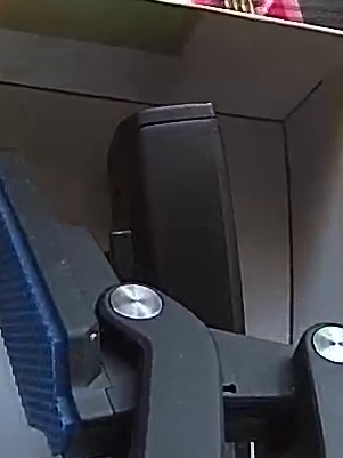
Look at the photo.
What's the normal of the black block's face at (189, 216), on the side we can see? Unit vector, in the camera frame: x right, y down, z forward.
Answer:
x=0.17, y=-0.28, z=-0.95
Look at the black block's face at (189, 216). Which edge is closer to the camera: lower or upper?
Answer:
Lower
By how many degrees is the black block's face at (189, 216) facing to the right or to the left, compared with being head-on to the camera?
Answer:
11° right
